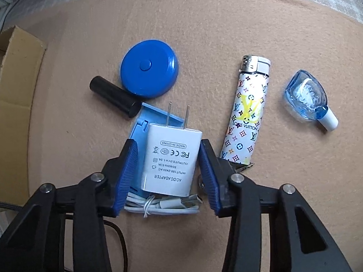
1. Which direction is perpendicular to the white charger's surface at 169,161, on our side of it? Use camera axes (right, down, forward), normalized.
(-0.02, 0.10, -0.99)
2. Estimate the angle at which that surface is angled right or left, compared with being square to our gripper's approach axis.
6° left
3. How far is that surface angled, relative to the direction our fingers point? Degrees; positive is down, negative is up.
-21
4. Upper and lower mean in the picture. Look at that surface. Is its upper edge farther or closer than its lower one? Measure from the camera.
Closer
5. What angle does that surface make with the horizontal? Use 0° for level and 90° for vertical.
12°
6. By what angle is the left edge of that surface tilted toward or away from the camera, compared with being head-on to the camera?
5° away
